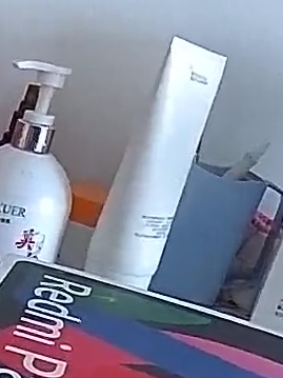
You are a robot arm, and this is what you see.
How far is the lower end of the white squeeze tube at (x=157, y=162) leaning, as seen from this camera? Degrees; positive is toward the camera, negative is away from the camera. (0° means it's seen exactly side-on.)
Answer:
-4
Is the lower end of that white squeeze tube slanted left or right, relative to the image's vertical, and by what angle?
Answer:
20 degrees left
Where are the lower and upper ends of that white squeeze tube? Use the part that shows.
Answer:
(x=115, y=282) and (x=202, y=45)
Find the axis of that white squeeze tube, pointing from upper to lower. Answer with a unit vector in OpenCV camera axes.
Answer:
x=-0.31, y=0.94, z=0.11
